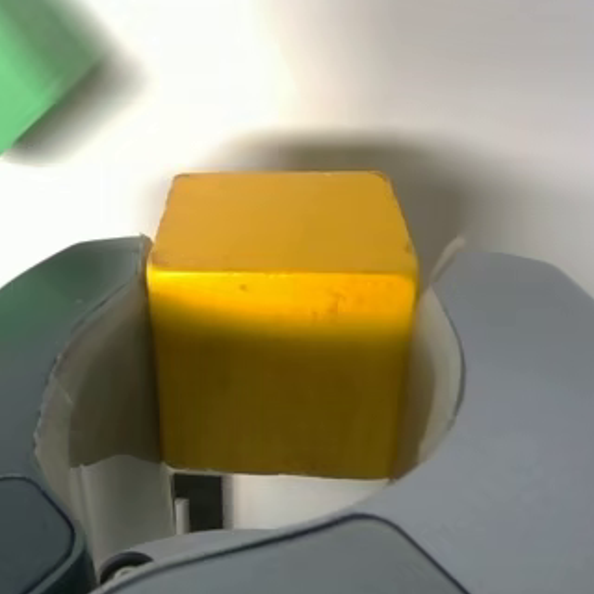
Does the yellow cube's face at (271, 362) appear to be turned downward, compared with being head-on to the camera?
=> Yes
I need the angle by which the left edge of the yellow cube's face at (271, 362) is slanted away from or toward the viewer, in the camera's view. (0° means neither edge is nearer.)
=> 0 degrees
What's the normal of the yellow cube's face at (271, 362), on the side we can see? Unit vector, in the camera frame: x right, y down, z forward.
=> (0.03, 0.46, -0.89)
